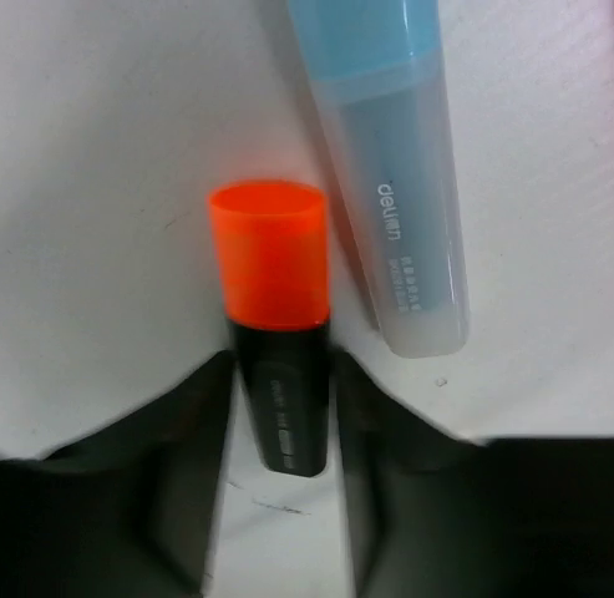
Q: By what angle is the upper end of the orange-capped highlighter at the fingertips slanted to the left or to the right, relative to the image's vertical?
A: 7 degrees left
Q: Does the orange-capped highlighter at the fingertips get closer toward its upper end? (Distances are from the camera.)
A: Yes
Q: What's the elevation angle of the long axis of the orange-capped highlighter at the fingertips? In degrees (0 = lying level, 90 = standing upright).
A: 4 degrees
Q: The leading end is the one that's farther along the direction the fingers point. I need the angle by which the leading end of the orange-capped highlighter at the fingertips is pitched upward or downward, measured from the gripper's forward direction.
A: 75 degrees up
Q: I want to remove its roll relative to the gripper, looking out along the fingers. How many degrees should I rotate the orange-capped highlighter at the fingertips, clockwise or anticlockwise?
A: Turn it 4 degrees clockwise
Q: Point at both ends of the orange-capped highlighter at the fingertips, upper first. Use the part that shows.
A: (261, 180) and (300, 478)
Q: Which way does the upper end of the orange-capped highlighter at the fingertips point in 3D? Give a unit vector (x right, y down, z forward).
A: x=-0.07, y=-0.81, z=-0.58
